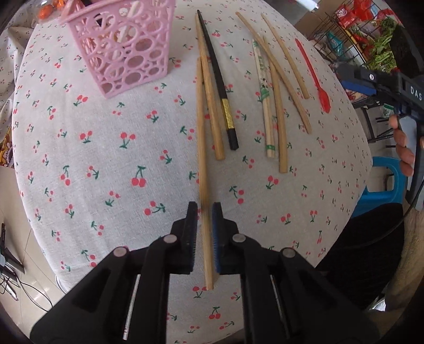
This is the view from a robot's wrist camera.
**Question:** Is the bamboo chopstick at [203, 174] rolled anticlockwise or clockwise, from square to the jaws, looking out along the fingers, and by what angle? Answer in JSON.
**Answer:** {"direction": "anticlockwise", "degrees": 3}

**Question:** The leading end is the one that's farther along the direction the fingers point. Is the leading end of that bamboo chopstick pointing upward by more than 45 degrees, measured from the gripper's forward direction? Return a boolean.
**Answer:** true

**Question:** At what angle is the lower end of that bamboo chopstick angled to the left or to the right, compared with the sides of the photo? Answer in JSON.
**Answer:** {"direction": "right", "degrees": 3}

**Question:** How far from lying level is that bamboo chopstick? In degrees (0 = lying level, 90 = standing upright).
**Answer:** 4 degrees

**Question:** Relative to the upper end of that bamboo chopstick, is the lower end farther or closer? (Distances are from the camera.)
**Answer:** closer

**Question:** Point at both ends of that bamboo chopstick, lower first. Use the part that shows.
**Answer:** [209, 289] and [197, 57]

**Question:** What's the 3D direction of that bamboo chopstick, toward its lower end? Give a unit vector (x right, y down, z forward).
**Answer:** [0.06, 0.98, -0.17]

